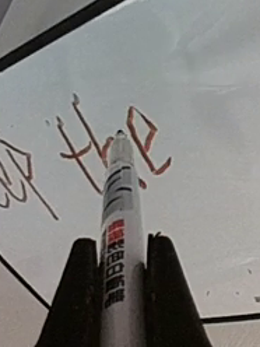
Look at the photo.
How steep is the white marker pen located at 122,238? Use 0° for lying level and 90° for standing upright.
35°.
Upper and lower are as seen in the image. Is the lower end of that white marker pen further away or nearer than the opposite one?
Nearer.
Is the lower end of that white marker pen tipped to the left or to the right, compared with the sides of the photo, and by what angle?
0°.
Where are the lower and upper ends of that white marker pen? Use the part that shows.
122,346 and 122,130
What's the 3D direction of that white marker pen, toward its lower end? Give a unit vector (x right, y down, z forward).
(0.02, 0.34, -0.94)
